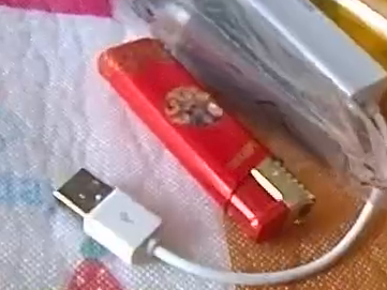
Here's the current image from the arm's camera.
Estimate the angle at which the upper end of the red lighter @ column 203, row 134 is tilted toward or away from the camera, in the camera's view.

31 deg away from the camera

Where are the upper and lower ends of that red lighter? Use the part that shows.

column 113, row 41 and column 295, row 225

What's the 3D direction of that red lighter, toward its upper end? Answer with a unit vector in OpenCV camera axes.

(-0.61, -0.62, 0.50)

